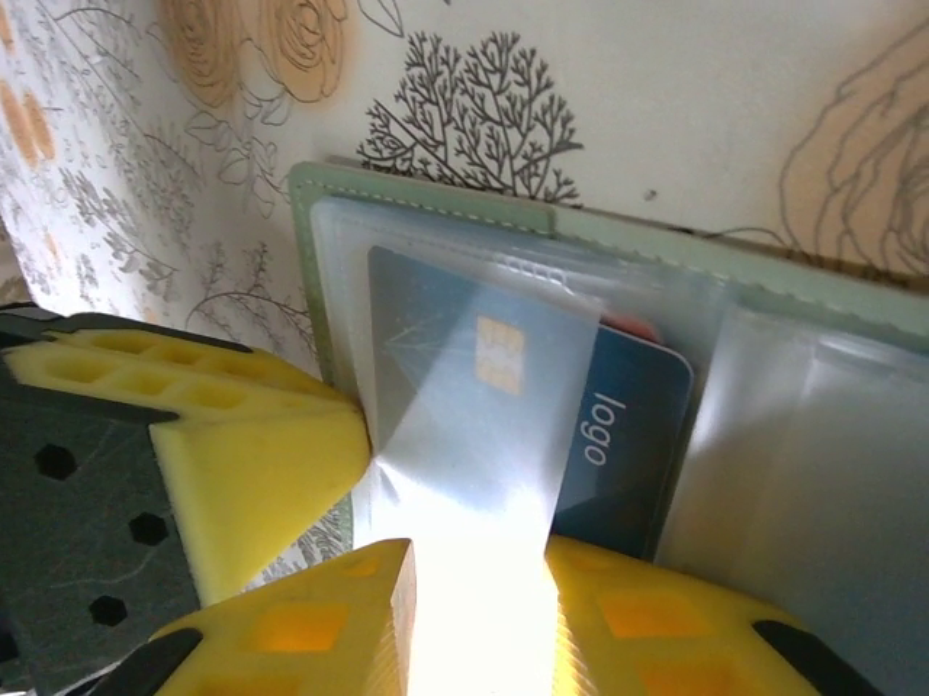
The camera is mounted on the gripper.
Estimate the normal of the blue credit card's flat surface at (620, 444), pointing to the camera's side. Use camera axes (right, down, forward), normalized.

(-0.65, 0.33, -0.68)

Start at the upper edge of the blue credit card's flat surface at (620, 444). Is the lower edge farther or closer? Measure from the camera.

Farther.

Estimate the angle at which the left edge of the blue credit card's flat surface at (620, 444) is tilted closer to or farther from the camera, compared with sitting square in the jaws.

41 degrees farther.

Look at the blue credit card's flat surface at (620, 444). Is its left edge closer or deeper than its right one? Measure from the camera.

Deeper.

